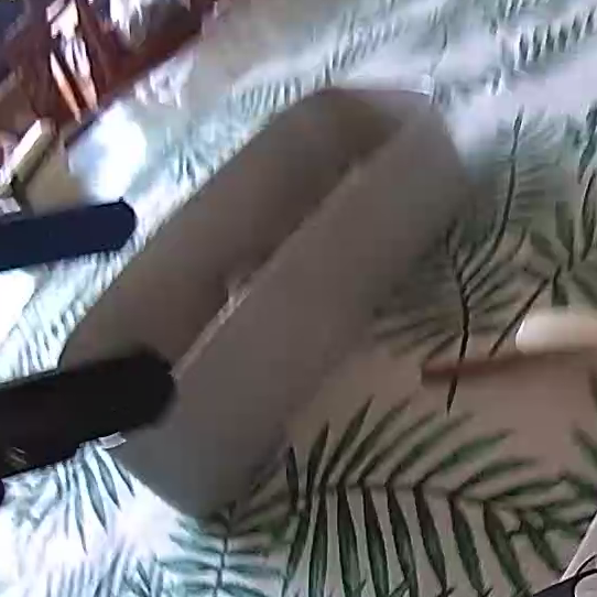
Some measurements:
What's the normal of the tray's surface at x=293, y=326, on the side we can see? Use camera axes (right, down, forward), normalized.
[0.54, 0.24, -0.81]
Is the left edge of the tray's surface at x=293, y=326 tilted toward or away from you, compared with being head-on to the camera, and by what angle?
34° toward me
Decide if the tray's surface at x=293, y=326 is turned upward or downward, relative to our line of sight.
downward
